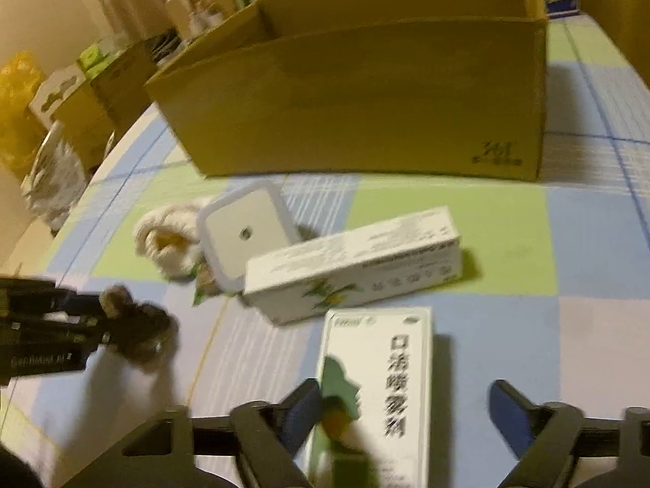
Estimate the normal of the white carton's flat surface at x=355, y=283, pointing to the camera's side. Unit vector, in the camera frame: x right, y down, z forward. [0.05, 0.69, -0.72]
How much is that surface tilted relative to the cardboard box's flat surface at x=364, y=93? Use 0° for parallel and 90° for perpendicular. 25°
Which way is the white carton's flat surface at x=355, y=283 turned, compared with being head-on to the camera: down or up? down
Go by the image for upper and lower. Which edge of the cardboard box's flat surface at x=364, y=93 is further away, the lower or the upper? lower
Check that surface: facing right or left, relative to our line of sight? left
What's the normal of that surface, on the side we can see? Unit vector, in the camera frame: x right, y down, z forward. [-0.33, 0.79, -0.51]
